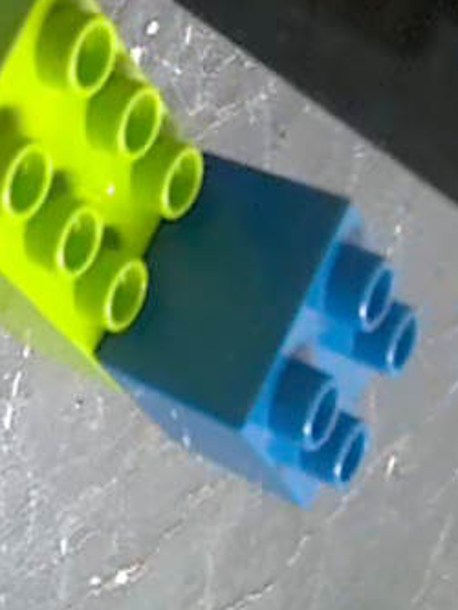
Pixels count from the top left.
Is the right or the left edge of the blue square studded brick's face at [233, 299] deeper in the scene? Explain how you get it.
Normal (right, down, forward): (-0.15, -0.29, -0.95)
Result: Left
